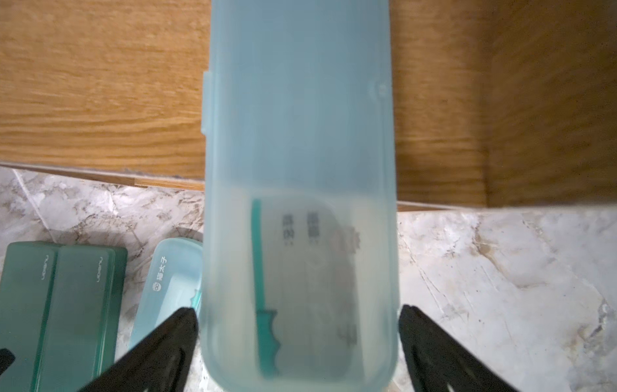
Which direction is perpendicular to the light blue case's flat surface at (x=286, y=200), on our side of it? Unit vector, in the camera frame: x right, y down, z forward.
x=-0.03, y=-0.11, z=-0.99
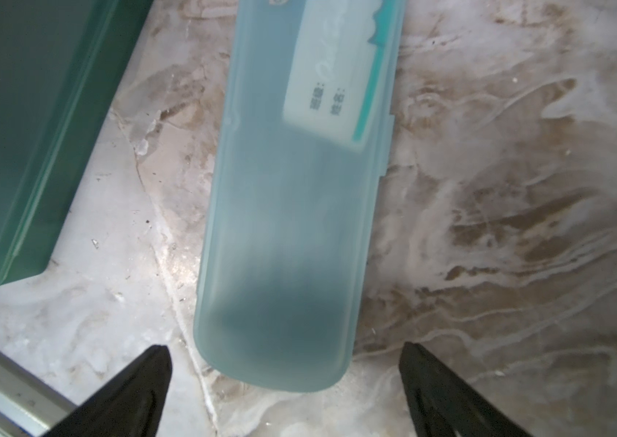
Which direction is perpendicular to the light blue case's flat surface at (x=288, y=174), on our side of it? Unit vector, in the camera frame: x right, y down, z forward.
x=0.04, y=0.02, z=-1.00
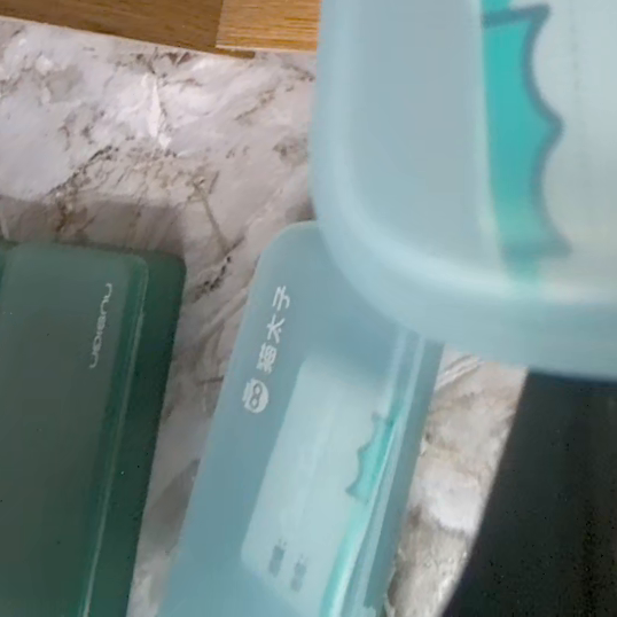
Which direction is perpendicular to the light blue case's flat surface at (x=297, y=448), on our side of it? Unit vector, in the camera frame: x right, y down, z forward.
x=-0.61, y=0.09, z=-0.79
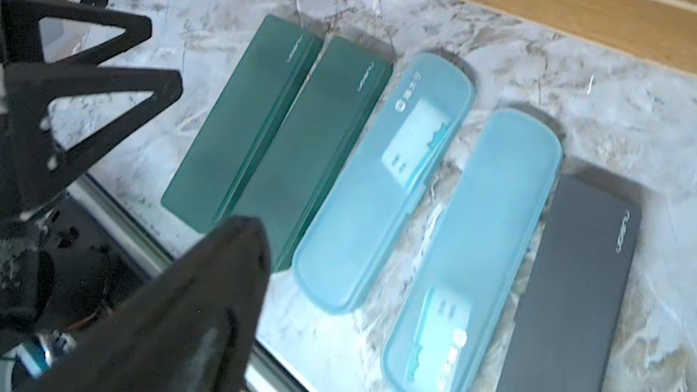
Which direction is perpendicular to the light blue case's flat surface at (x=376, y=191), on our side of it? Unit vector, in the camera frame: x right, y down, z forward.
x=-0.48, y=-0.09, z=-0.87
